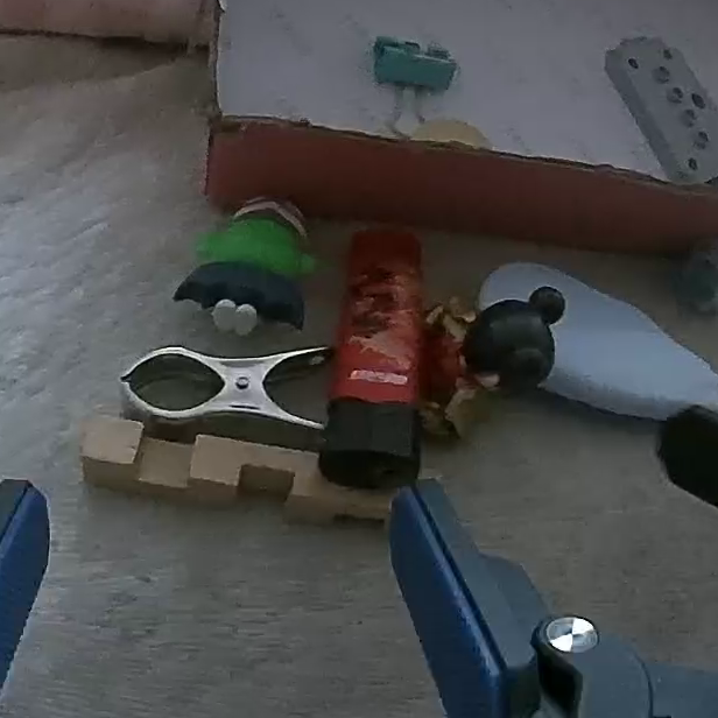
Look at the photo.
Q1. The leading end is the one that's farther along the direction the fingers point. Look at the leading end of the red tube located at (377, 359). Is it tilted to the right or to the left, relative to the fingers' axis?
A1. To the right

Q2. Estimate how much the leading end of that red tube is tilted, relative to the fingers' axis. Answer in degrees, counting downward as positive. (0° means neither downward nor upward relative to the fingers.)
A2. -26

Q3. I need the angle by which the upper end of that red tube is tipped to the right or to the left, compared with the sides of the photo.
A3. 5 deg to the right

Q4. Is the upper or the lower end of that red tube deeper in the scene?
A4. The upper end

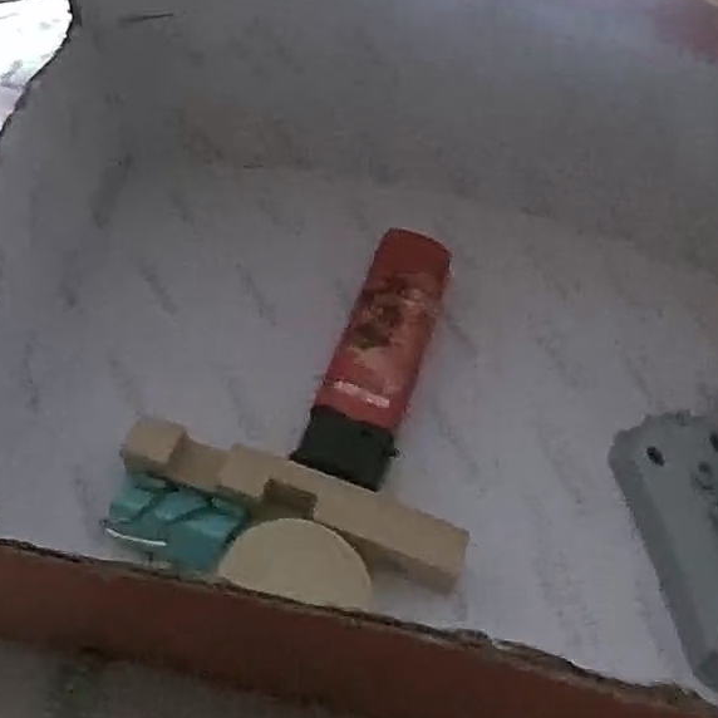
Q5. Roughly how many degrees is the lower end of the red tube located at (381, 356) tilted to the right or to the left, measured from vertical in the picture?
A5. 19 deg to the left

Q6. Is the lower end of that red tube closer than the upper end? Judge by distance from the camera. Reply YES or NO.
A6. YES

